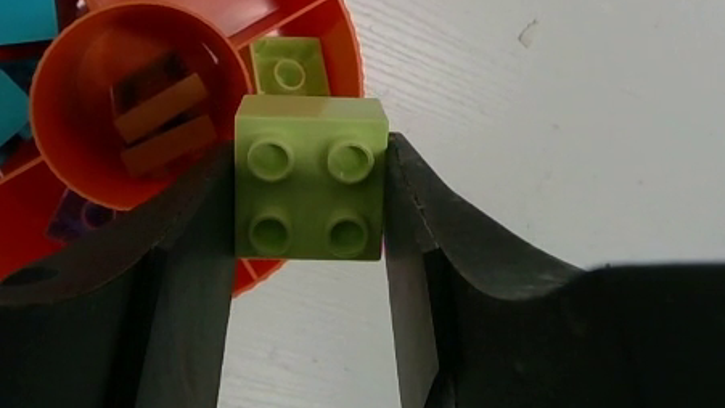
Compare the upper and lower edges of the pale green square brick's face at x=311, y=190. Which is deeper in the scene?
Lower.
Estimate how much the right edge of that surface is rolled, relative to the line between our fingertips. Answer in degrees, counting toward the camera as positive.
-5
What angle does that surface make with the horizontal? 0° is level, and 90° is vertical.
15°.
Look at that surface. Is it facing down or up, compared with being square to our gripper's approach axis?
Up.
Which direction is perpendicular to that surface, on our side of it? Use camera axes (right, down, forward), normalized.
x=0.12, y=0.39, z=-0.91
